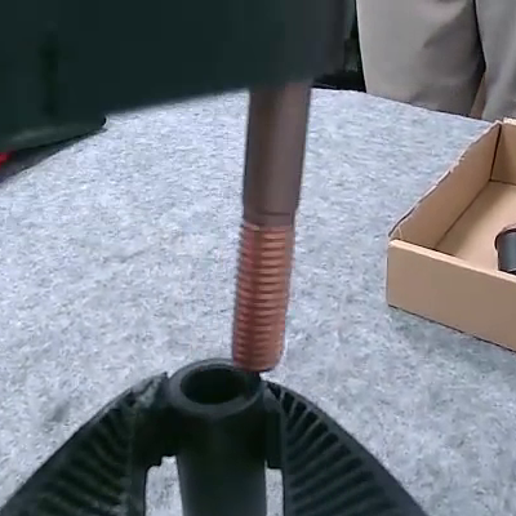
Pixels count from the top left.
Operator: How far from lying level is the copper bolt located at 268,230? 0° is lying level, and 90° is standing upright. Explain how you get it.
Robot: Ends: lower 255,371; upper 281,80
Axis, upper to lower (right, down, forward): [-0.08, 0.94, 0.32]
Up: [-0.13, -0.79, -0.60]
Result: 68 degrees
